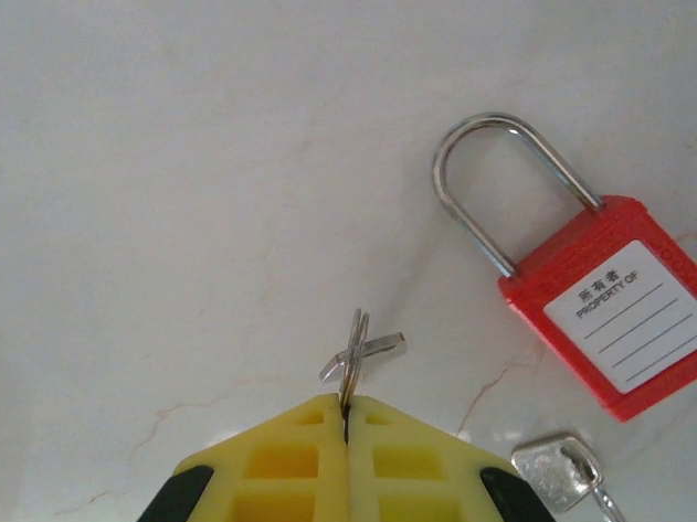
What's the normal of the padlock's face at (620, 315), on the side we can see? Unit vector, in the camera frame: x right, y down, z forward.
[-0.22, 0.18, -0.96]
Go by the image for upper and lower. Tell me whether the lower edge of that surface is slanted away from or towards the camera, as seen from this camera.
away
